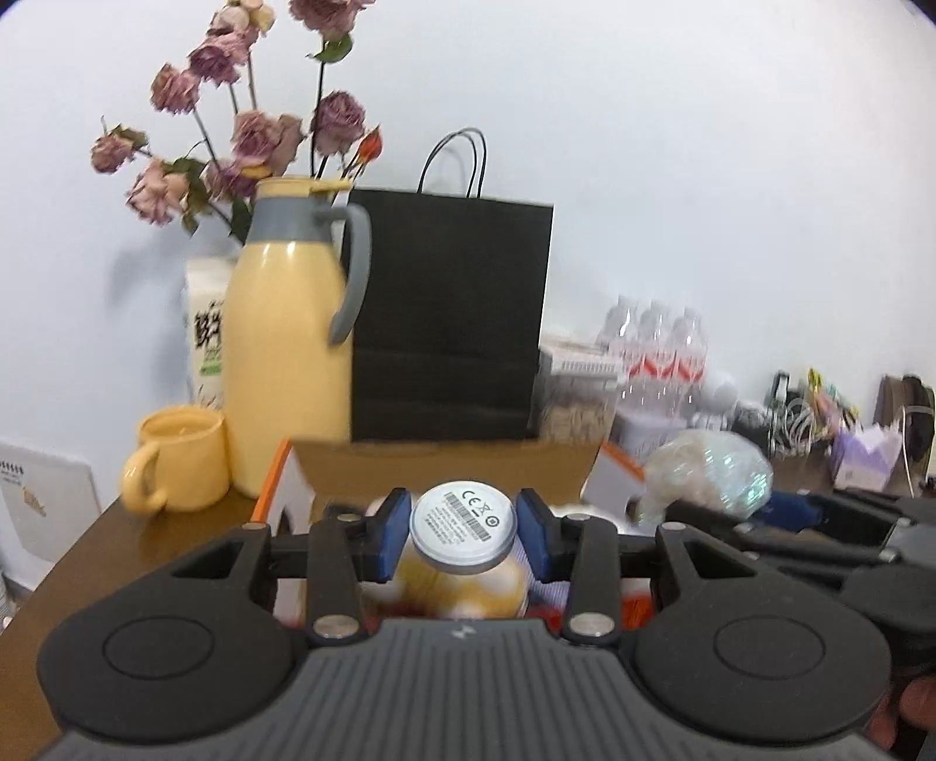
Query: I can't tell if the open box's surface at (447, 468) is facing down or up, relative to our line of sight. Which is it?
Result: Down
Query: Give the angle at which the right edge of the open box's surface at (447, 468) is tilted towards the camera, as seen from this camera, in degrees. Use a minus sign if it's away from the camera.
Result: -11
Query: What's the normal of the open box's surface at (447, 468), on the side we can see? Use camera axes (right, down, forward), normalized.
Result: [0.22, 0.29, -0.93]
